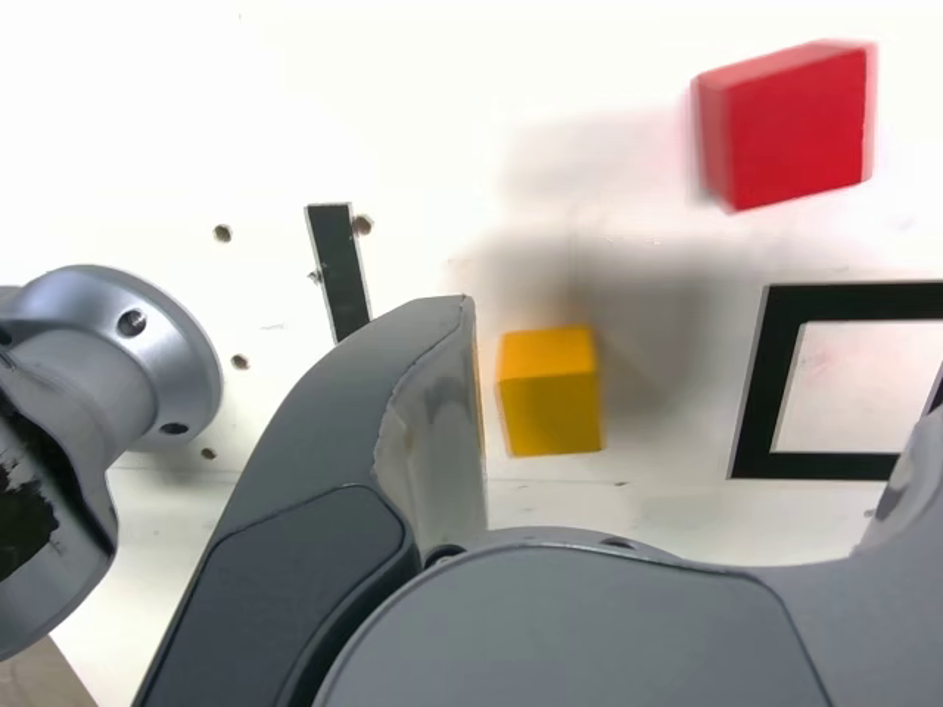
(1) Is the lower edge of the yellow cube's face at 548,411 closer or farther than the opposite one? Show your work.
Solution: Normal (right, down, forward): (-0.11, 0.48, -0.87)
Result: farther
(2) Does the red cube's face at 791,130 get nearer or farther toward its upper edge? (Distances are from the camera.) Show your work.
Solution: Normal (right, down, forward): (-0.14, 0.50, -0.85)
Result: nearer
